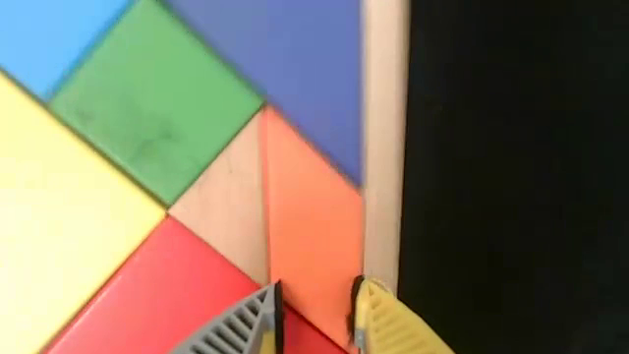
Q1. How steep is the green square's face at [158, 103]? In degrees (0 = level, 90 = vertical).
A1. 2 degrees

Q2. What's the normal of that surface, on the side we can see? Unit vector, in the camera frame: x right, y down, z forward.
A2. (0.17, 0.15, -0.97)

